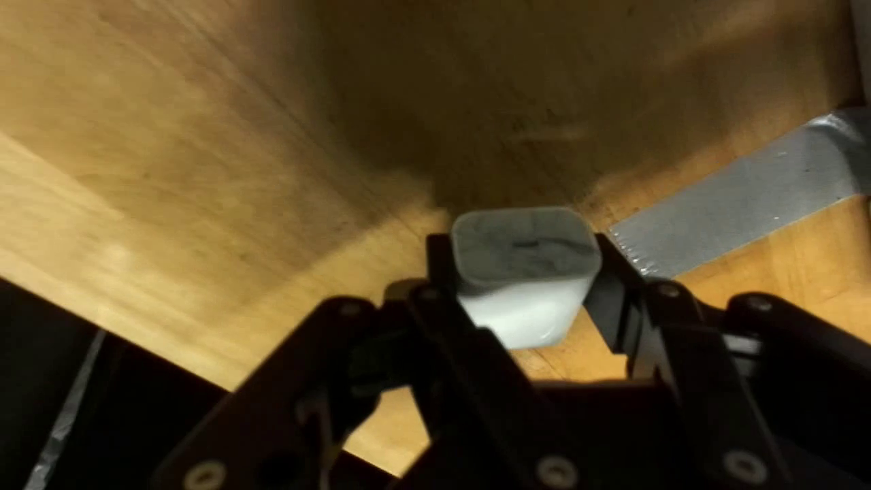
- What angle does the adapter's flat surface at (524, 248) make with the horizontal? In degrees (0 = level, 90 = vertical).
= 75 degrees
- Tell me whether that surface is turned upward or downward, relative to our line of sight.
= up
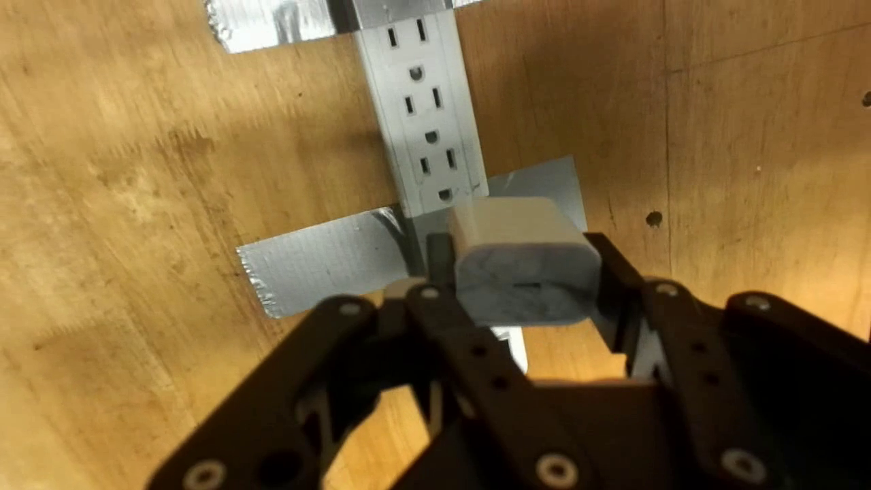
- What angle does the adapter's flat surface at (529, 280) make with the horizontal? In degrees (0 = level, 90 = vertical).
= 8 degrees
